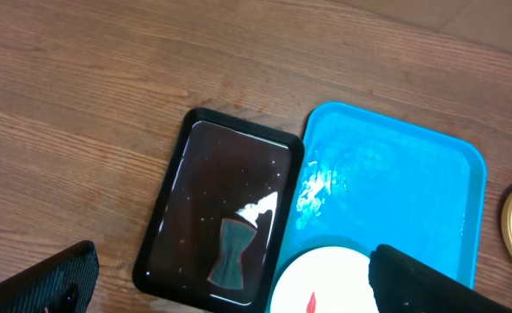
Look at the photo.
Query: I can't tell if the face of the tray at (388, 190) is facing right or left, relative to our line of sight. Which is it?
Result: right
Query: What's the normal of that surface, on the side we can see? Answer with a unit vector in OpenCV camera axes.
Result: (0.12, -0.20, -0.97)
